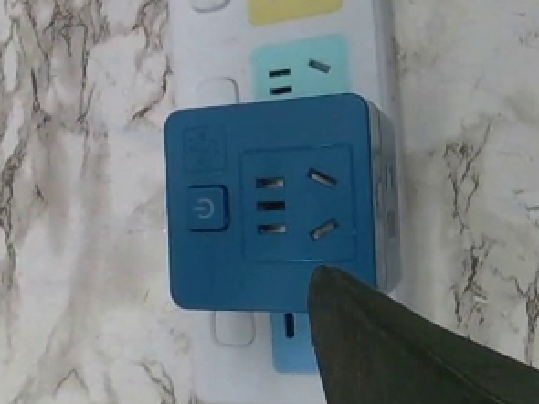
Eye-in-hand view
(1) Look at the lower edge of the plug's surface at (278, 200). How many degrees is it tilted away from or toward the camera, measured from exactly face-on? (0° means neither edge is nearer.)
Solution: 1 degree away
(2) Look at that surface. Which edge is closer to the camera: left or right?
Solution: Right
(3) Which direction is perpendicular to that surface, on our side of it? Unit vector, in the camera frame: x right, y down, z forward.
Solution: (-0.25, 0.01, -0.97)
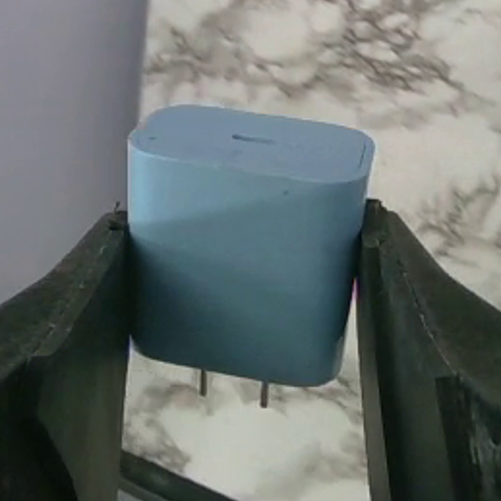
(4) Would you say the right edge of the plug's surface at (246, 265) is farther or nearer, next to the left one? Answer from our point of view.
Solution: Nearer
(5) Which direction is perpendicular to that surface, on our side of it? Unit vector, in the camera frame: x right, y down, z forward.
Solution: (-0.14, 0.47, -0.87)
